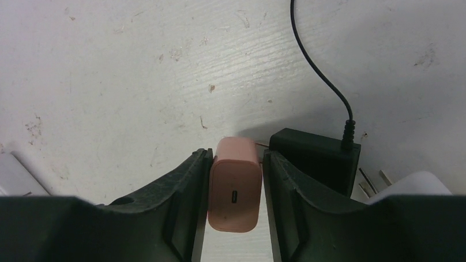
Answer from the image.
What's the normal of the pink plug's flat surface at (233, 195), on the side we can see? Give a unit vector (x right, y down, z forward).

[0.00, 0.26, -0.96]

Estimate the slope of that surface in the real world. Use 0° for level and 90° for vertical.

20 deg

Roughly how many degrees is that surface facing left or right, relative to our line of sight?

Right by 1 deg

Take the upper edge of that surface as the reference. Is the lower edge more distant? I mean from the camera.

Yep

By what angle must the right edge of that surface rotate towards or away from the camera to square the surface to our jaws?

Turn it towards the camera by 2 deg

